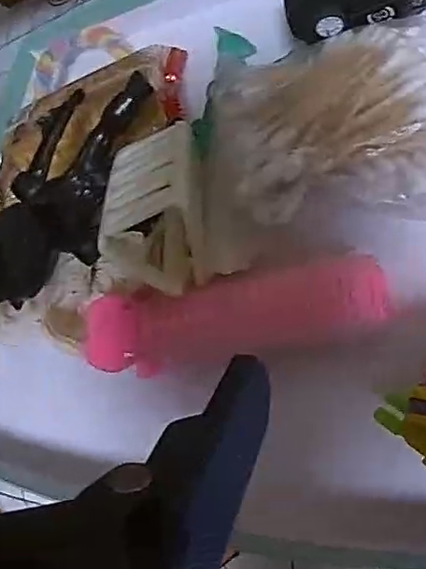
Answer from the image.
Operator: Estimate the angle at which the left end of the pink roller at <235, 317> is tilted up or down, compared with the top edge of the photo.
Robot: 12° down
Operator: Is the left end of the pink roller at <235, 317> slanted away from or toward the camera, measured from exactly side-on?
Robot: Away
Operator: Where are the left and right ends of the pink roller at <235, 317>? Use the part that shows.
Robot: <83, 348> and <386, 283>
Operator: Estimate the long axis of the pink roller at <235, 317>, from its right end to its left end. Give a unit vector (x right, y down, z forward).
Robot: [-0.85, 0.21, 0.48]
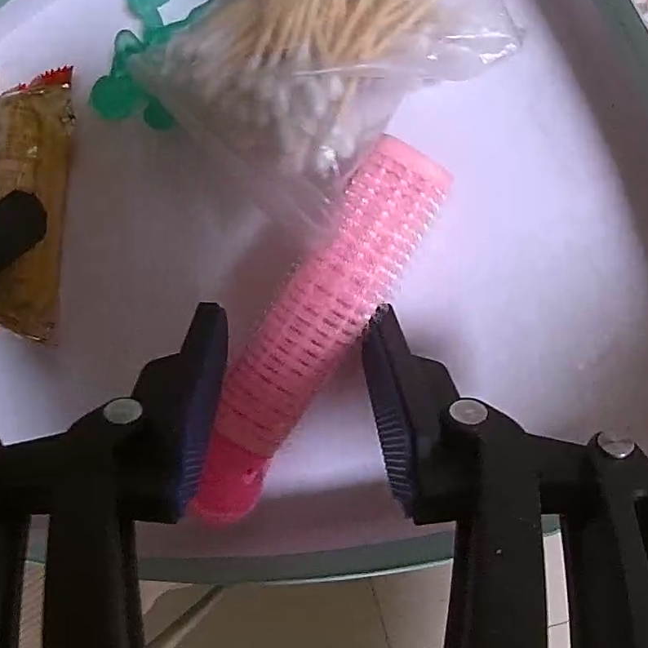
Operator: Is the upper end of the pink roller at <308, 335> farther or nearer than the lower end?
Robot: Nearer
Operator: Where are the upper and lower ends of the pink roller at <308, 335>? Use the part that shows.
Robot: <416, 149> and <191, 512>
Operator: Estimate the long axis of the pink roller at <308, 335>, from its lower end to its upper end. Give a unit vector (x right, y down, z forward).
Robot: [0.51, -0.85, -0.14]
